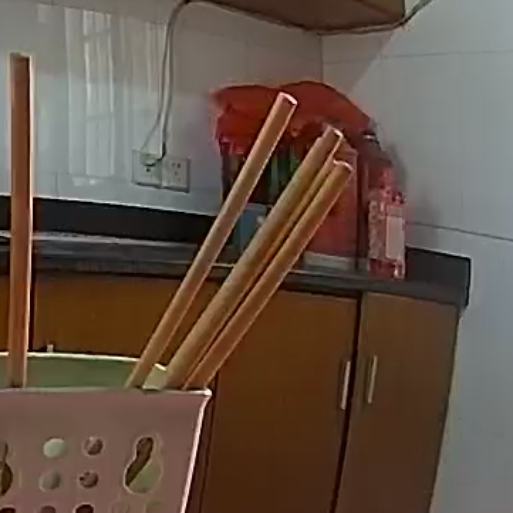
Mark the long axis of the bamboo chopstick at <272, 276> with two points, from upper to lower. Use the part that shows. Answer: <347, 161> and <193, 389>
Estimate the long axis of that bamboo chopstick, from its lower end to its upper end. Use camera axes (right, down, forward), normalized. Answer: (0.58, -0.81, -0.09)
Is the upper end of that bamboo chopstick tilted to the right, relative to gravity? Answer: yes
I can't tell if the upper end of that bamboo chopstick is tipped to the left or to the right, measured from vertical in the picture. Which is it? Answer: to the right
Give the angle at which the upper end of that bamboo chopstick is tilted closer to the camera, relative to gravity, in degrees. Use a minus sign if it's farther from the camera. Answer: 5
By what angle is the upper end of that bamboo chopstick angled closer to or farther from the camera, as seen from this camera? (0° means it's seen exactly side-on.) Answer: 6 deg closer to the camera
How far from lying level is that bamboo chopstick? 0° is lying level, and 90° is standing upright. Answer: 61 deg
